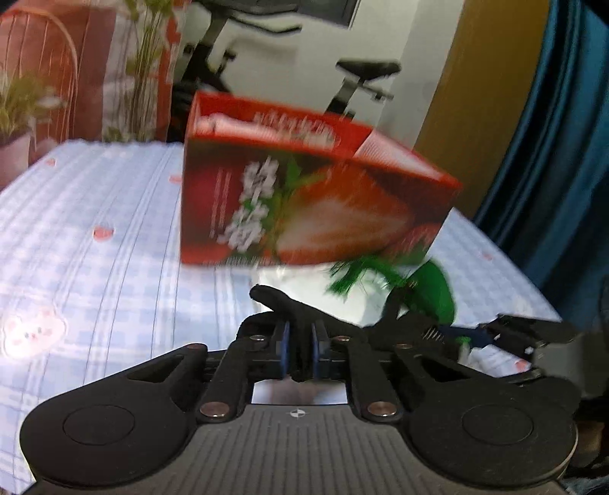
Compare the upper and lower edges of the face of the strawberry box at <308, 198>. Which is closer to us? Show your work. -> Normal (right, down, forward): (0.30, 0.61, -0.73)
Result: upper
